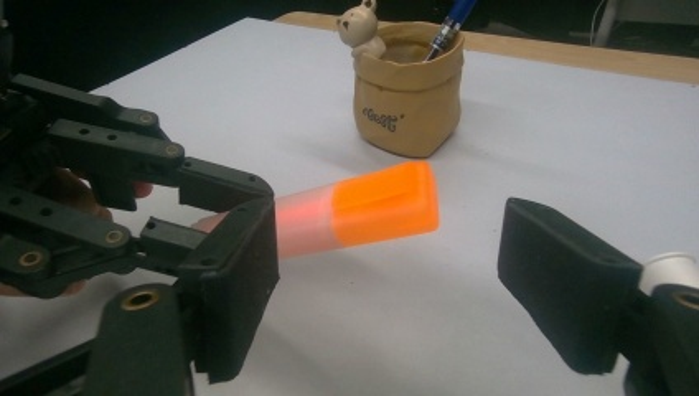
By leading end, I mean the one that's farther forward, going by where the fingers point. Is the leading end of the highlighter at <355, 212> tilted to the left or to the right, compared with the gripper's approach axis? left
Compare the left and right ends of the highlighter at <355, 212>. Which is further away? left
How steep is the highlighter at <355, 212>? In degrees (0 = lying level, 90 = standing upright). 18°
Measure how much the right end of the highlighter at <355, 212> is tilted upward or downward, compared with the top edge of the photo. up by 12°
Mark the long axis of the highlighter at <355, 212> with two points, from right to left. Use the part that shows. <438, 194> and <273, 230>
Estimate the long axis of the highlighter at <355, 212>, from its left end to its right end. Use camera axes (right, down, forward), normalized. x=0.89, y=-0.21, z=-0.40
